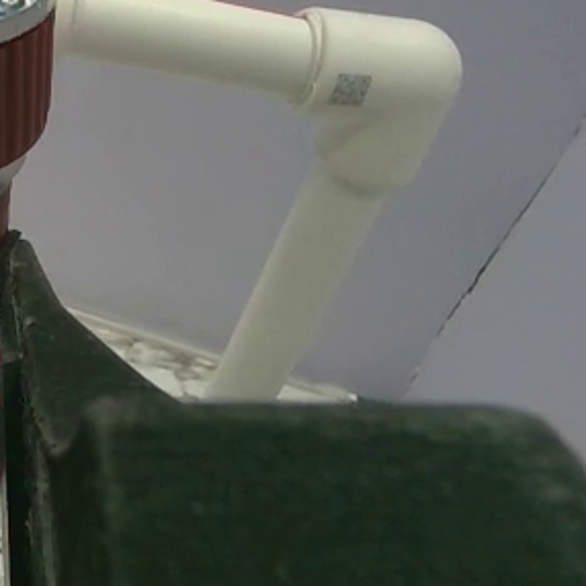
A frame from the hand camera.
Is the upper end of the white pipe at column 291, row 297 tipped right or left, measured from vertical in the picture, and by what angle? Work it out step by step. Ends: upper column 348, row 180; lower column 233, row 413
Result: Right by 26°.
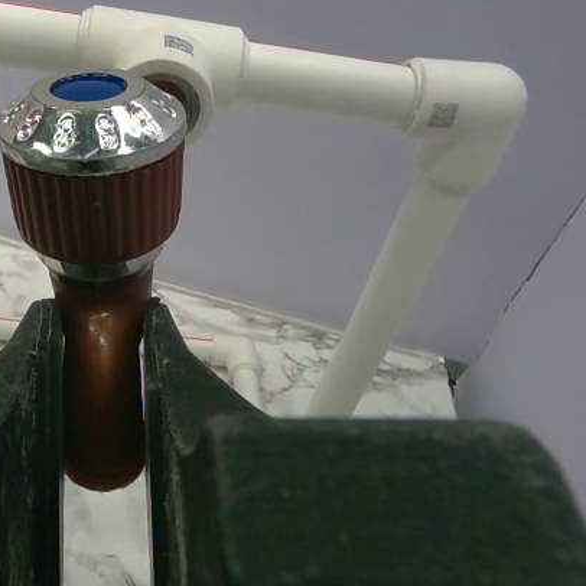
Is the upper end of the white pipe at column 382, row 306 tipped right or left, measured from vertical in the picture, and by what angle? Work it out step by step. Ends: upper column 443, row 184; lower column 323, row 423
Result: Right by 27°.
